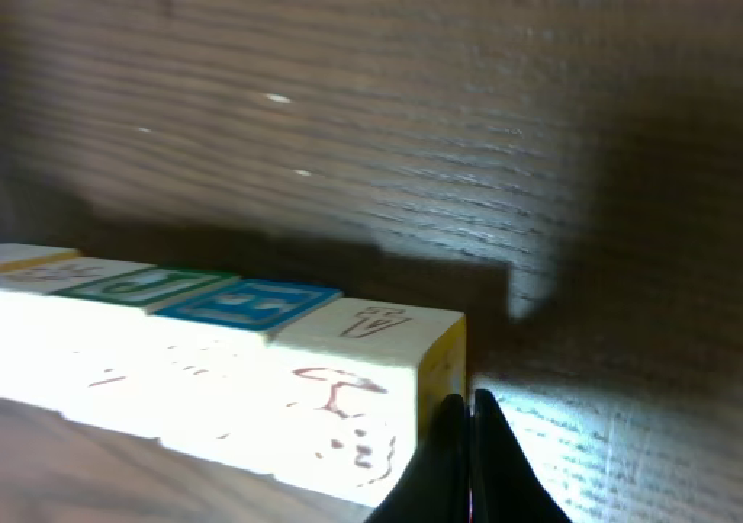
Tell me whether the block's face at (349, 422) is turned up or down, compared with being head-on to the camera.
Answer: Down
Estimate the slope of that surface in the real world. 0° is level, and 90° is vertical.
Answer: 3°
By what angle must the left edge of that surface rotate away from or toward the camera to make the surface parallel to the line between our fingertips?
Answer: Turn it toward the camera by 15°
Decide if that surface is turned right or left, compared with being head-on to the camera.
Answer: Left
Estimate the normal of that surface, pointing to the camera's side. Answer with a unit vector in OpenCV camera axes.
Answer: x=-0.43, y=0.25, z=-0.87
